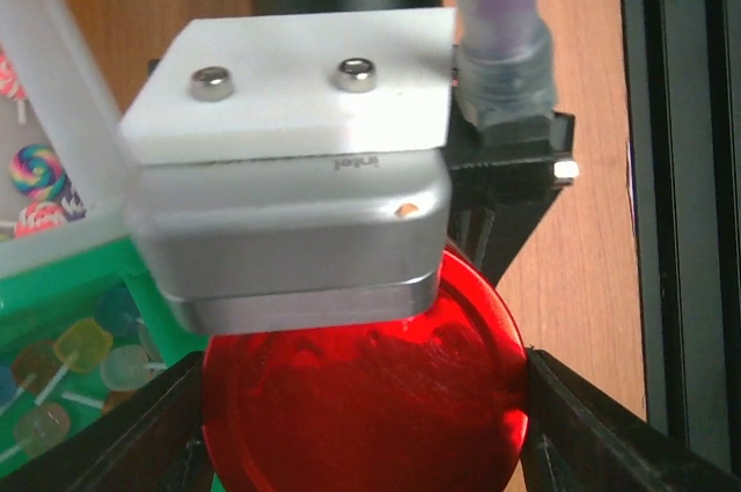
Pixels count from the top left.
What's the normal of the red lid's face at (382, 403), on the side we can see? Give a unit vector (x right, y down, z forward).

[0.02, 0.04, -1.00]

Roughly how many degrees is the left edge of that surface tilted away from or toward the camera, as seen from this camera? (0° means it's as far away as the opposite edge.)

Toward by 3 degrees.

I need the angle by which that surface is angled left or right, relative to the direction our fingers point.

Right by 1 degree.

